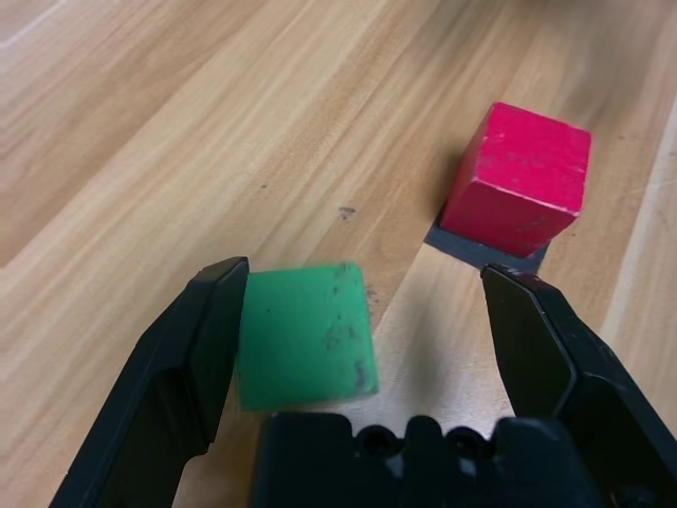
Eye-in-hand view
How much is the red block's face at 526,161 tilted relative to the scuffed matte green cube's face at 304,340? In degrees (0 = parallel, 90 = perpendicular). 5°
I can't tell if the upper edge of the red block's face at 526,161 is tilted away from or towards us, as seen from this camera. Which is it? Away from us
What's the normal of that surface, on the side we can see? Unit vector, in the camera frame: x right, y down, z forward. [0.03, -0.35, -0.94]
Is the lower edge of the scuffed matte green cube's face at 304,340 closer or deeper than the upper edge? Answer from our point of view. Closer
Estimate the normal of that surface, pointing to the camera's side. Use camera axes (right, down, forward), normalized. [0.08, -0.40, -0.91]
